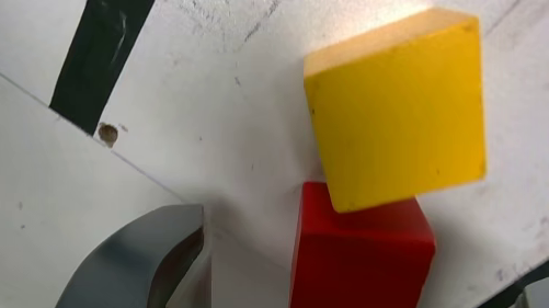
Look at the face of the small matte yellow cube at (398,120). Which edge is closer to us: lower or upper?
the upper edge
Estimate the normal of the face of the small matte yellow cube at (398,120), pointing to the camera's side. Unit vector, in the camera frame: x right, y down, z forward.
[-0.09, 0.30, -0.95]
